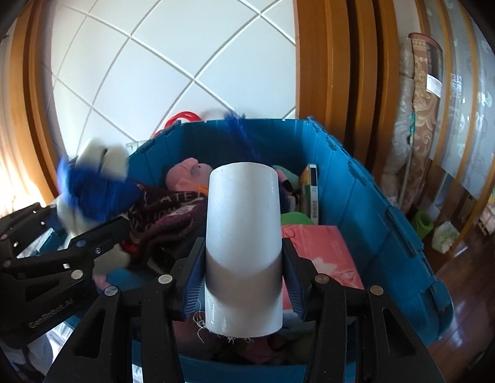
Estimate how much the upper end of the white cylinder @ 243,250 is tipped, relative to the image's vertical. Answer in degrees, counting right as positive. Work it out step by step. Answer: Ends: upper 241,162; lower 245,337
Result: -1
